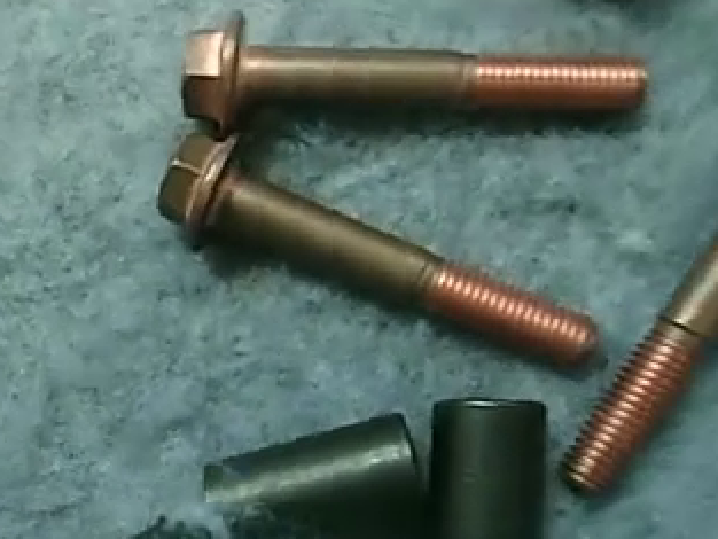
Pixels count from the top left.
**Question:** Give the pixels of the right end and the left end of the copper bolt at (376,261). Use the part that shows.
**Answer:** (597,349) and (164,177)

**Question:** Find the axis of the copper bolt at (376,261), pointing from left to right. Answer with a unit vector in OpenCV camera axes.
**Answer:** x=0.93, y=0.38, z=-0.02

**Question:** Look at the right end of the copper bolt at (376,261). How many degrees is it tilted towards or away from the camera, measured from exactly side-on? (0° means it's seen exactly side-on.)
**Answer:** 0 deg.

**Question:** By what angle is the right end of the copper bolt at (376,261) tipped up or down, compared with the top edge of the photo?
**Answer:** Down by 22 deg.

